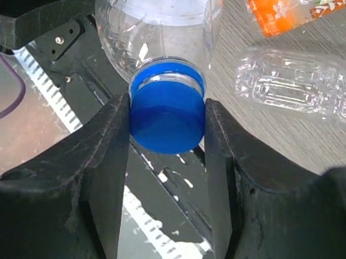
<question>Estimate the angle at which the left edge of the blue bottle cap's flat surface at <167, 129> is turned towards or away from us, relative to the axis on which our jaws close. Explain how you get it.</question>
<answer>Normal (right, down, forward): [-0.06, 0.63, -0.78]
Line between the fingertips: [1.00, 0.01, 0.00]
Result: 3 degrees away from us</answer>
